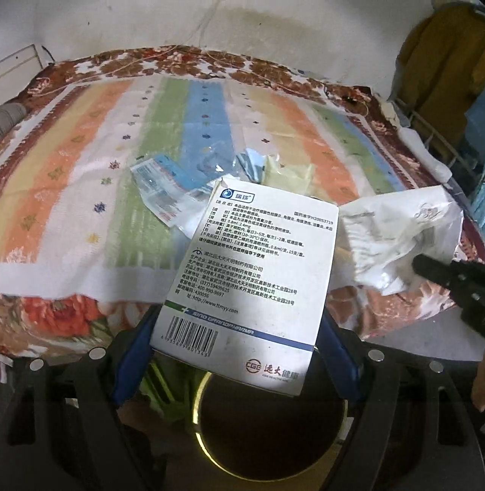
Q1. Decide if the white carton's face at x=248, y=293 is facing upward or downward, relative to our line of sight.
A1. up

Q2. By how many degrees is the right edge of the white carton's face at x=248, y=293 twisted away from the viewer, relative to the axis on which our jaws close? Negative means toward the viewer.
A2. -4

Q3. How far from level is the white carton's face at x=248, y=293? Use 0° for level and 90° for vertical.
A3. 17°

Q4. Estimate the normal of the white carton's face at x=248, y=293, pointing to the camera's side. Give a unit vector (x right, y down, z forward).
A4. [-0.03, -0.43, -0.90]

